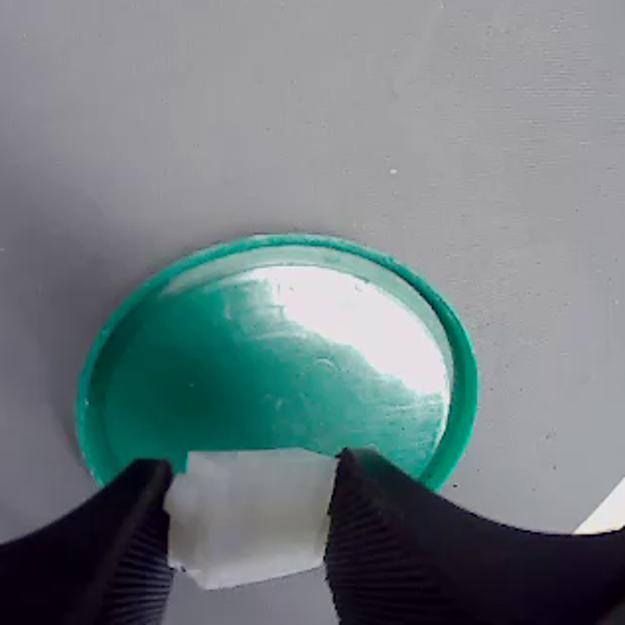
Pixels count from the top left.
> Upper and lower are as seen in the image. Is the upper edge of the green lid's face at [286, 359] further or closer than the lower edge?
closer
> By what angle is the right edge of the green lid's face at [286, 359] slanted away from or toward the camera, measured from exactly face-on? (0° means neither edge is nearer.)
6 degrees away
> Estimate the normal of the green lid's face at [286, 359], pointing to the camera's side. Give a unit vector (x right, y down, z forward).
[0.14, 0.21, -0.97]
